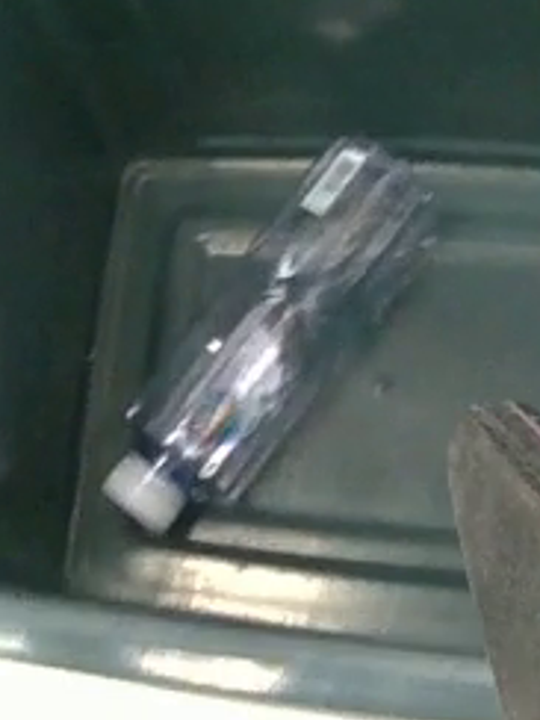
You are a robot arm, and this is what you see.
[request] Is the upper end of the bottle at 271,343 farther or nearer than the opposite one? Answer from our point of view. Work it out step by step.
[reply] Ends: upper 407,165; lower 135,521
Axis, lower to upper (right, down, forward): x=0.60, y=-0.78, z=0.19
Result: farther
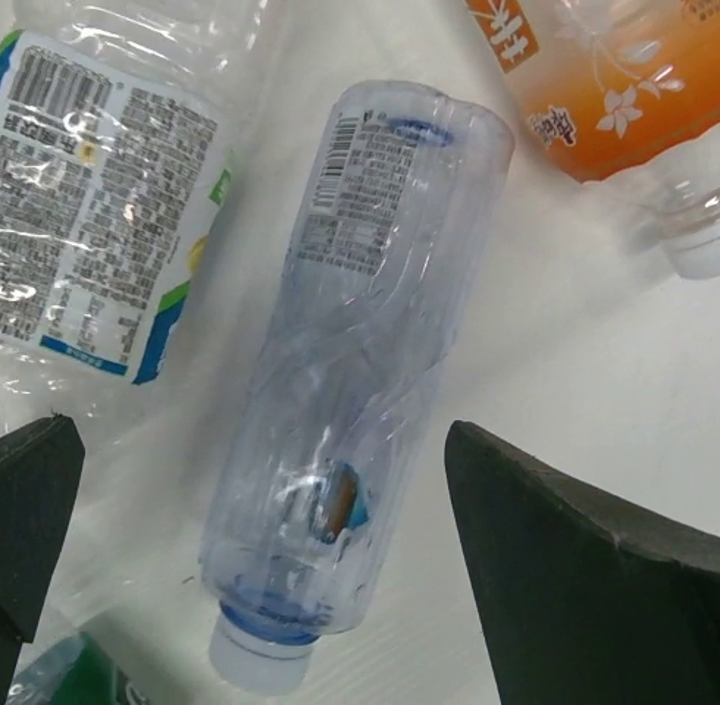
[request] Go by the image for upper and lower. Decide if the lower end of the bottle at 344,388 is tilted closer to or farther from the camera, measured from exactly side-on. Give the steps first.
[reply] Ends: lower 256,691; upper 430,88
Axis, upper to lower (right, down, forward): x=-0.27, y=0.95, z=0.12
Result: farther from the camera
